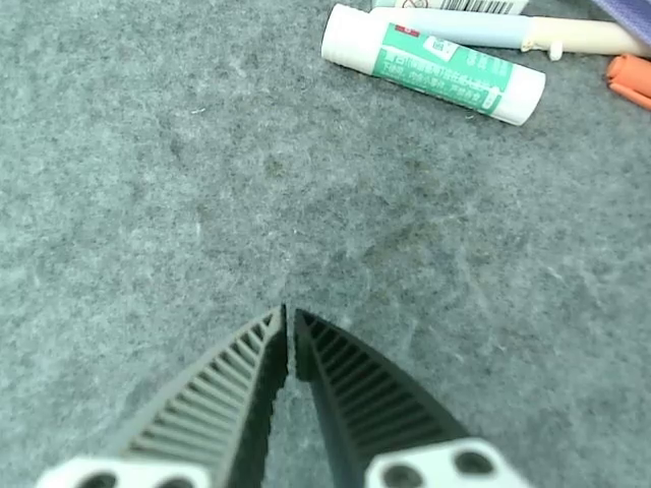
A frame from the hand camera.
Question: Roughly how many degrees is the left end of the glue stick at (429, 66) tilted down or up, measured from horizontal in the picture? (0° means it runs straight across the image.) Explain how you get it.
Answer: Ends: left (326, 28); right (537, 104)
Result: Up by 20°.

